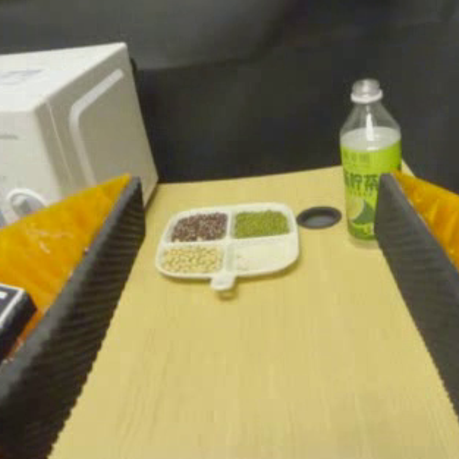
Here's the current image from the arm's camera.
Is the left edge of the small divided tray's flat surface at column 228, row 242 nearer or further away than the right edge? Further away.
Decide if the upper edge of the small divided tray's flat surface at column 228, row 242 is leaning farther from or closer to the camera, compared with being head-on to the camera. Farther.
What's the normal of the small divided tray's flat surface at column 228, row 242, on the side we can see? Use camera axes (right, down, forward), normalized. (-0.15, -0.81, -0.57)
